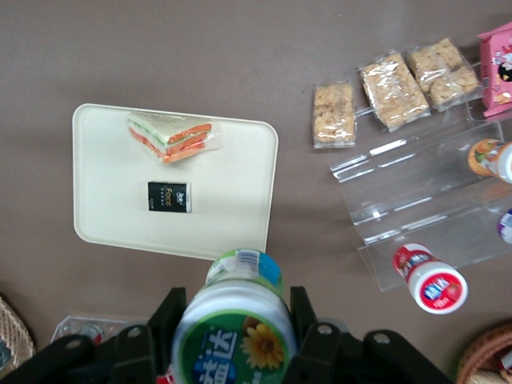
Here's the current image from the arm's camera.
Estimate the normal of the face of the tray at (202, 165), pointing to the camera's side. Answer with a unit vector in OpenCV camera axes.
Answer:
[-0.11, 0.18, -0.98]
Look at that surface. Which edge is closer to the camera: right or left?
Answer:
right
